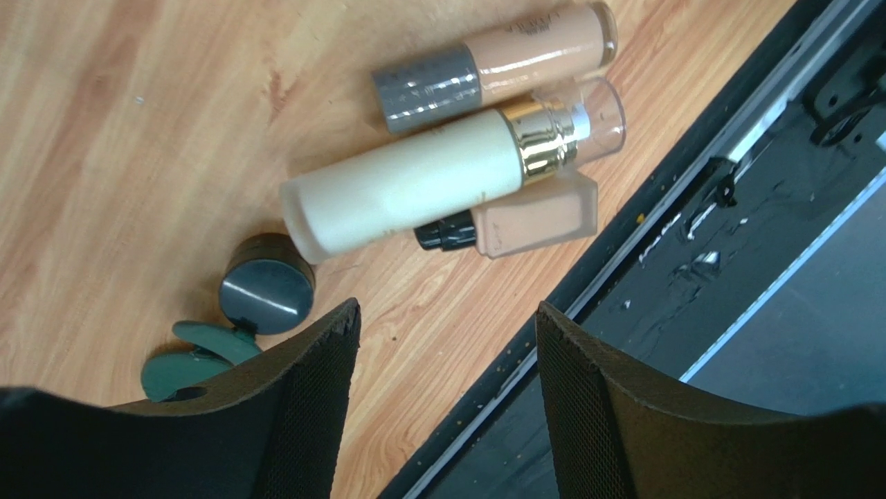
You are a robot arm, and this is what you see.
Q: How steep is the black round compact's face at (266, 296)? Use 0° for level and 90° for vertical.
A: 1 degree.
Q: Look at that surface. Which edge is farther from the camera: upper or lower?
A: The lower edge.
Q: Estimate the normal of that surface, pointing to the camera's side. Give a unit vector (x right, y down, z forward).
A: [0.22, 0.42, -0.88]
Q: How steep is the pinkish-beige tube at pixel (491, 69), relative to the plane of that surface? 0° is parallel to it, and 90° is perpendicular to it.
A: 1 degree.
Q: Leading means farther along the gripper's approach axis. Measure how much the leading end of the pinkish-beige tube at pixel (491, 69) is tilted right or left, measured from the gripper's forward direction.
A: 71 degrees right.
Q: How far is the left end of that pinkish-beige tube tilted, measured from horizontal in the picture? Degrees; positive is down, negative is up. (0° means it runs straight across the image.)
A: 18
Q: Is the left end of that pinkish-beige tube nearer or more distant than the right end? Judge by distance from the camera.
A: Nearer.
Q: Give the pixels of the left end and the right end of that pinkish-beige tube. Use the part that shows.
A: (379, 106) and (615, 29)
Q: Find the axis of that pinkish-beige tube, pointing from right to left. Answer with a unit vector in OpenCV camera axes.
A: [-0.94, 0.34, -0.08]
